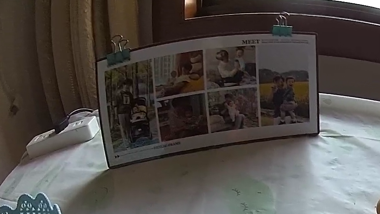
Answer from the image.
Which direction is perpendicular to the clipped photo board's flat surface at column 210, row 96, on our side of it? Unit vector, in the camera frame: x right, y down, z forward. (-0.08, 0.03, -1.00)
